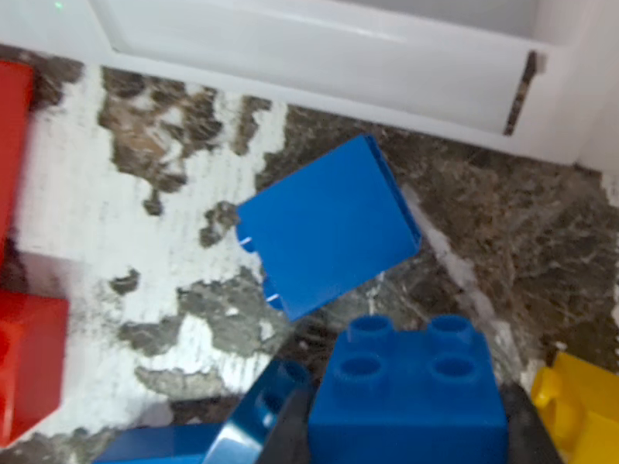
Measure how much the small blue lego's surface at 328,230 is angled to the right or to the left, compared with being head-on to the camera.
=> to the left by 14°
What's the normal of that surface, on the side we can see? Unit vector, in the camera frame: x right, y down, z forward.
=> (-0.27, 0.19, -0.94)
